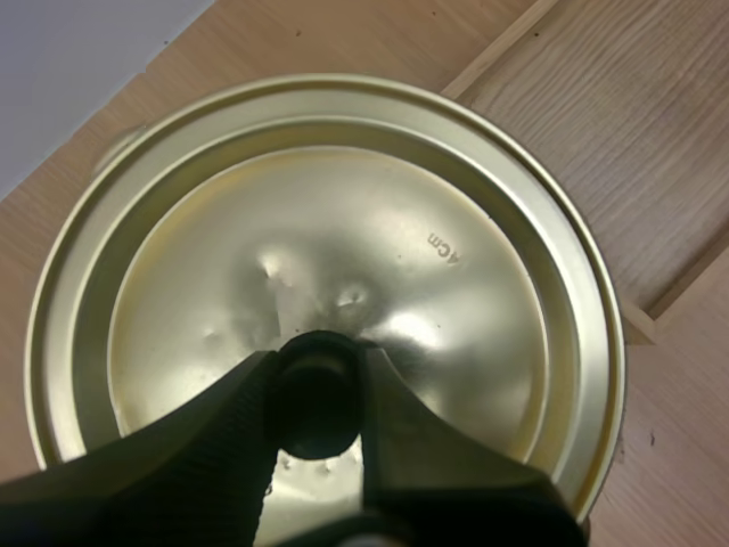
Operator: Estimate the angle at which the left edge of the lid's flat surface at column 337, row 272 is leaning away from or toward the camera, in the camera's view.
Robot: 5 degrees away from the camera
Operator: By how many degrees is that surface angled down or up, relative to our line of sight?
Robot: 2 degrees down
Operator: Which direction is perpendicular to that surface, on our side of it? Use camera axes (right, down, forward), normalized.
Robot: [-0.03, 0.03, -1.00]
